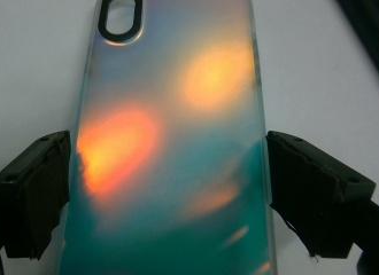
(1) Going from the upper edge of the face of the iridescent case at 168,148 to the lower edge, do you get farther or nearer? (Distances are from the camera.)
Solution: nearer
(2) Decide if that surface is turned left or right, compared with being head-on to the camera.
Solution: right
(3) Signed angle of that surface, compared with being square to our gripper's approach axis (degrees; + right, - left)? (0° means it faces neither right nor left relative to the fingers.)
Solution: 4
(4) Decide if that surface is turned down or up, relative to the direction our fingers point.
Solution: up
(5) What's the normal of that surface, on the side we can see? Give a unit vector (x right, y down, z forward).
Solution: [0.24, -0.25, -0.94]
